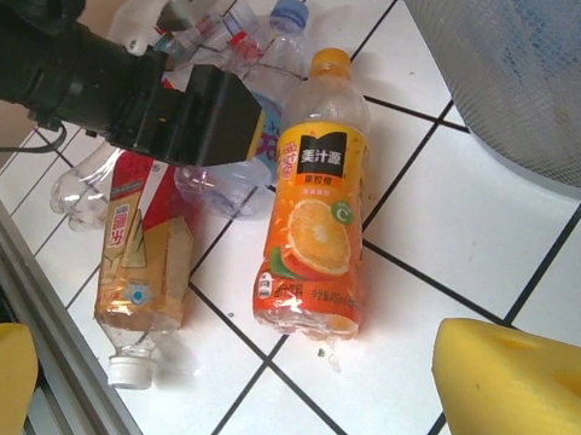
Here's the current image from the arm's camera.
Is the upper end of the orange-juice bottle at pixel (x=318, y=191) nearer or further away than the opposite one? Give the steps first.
Ends: upper (x=332, y=48); lower (x=302, y=336)
Axis, lower to upper (right, down, forward): x=0.12, y=-0.90, z=0.41
Result: further away
